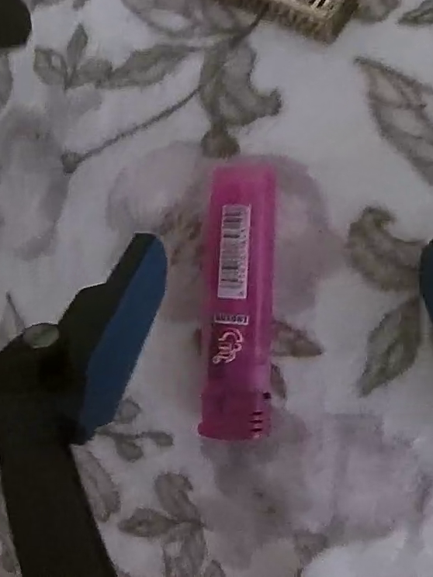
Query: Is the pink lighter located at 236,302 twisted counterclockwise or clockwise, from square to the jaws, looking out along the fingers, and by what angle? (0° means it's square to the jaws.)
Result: 0 degrees
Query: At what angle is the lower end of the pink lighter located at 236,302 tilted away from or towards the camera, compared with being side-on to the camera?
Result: 0 degrees
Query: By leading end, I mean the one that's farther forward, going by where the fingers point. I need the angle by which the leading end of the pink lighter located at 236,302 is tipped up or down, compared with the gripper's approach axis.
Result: 53 degrees up
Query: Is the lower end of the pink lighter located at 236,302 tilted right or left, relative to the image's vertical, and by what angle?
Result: 1 degree left
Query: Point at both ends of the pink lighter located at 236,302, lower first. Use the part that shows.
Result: 235,440 and 240,162
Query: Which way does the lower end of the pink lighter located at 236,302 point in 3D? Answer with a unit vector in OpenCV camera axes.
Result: [-0.04, 1.00, -0.03]
